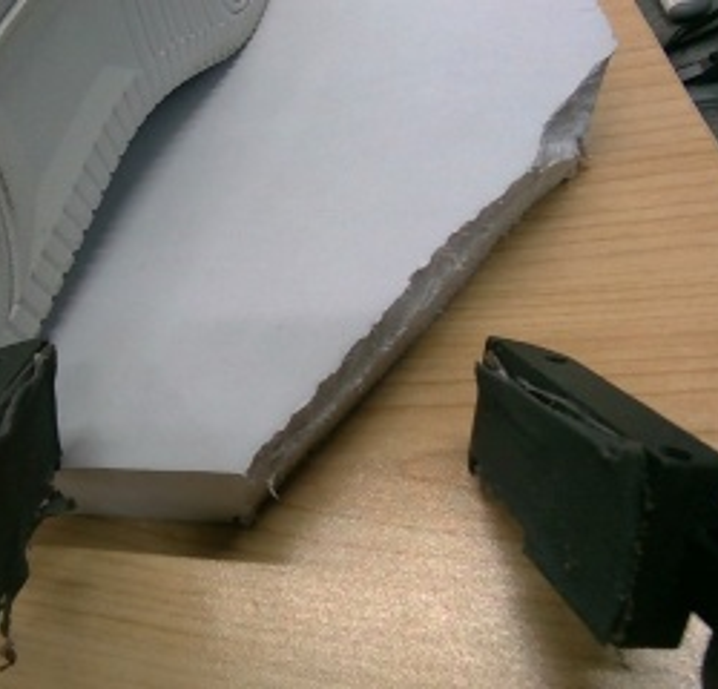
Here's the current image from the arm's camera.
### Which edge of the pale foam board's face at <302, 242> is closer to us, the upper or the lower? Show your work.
Normal (right, down, forward): x=-0.11, y=-0.62, z=-0.78
Result: the lower edge

